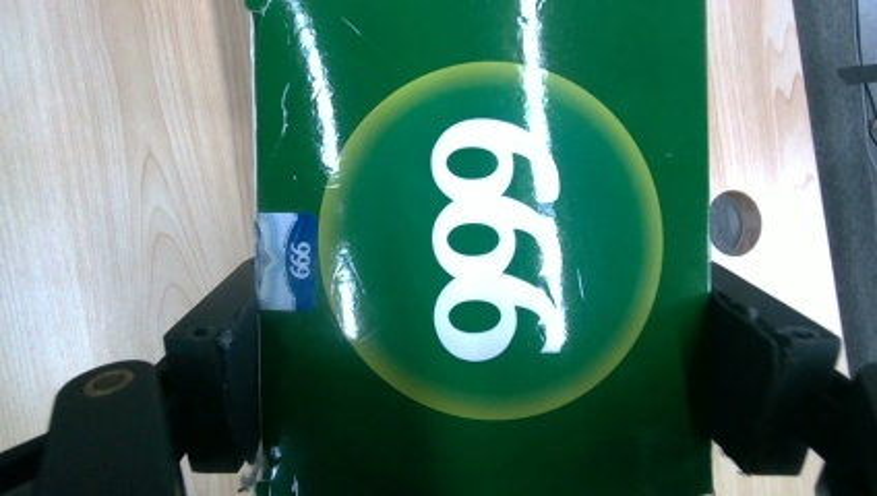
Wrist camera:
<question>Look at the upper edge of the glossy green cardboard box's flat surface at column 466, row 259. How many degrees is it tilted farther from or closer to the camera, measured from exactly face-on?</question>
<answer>closer by 4 deg</answer>
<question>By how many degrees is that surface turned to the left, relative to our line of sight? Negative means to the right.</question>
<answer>-5</answer>
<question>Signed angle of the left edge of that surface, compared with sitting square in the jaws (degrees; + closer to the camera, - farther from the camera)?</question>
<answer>1</answer>
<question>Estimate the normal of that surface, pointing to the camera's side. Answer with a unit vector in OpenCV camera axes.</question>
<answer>[0.02, 0.04, -1.00]</answer>
